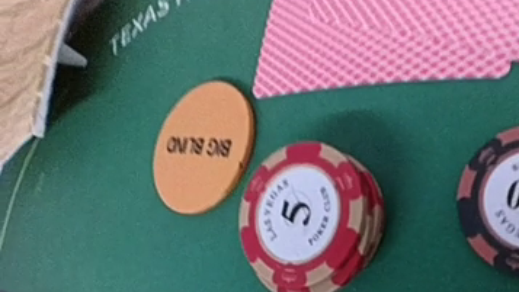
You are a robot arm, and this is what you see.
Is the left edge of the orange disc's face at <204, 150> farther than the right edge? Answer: yep
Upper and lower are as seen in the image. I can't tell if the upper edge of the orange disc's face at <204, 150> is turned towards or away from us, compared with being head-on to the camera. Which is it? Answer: away from us
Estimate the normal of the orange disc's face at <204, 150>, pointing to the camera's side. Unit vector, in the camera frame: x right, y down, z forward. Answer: (-0.61, -0.27, -0.74)
